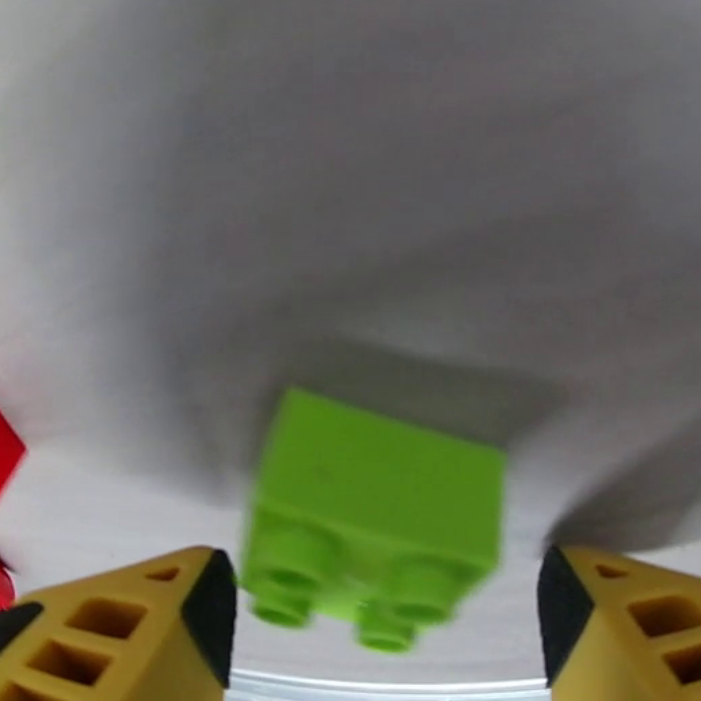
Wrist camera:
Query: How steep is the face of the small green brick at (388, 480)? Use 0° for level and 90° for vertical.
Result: 85 degrees.
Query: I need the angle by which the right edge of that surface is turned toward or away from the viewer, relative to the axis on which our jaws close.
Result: Away by 14 degrees.
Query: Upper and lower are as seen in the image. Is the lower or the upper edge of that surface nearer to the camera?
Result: Lower.
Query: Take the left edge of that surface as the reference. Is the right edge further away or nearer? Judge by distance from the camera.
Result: Further away.
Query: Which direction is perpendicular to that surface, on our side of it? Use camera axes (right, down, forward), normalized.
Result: (0.17, -0.64, -0.75)
